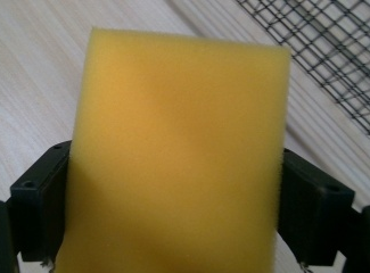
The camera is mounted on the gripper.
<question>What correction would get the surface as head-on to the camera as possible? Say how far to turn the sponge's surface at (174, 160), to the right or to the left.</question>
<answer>turn it left by 4°</answer>
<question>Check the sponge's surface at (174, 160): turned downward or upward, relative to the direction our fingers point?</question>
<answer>up</answer>
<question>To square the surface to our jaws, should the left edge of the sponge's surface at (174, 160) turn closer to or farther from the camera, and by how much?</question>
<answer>turn it closer to the camera by 4°</answer>
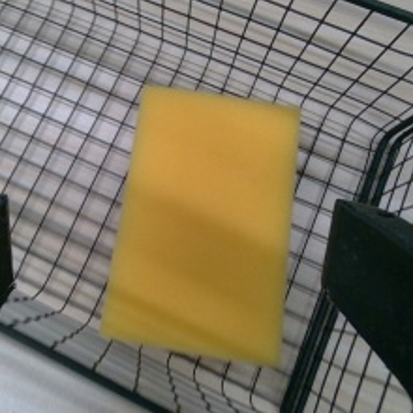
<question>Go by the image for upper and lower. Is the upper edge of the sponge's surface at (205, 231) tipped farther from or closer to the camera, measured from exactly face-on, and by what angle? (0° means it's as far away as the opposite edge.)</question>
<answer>farther by 8°</answer>
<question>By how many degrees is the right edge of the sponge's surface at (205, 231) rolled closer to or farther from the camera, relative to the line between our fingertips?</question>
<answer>closer by 4°</answer>
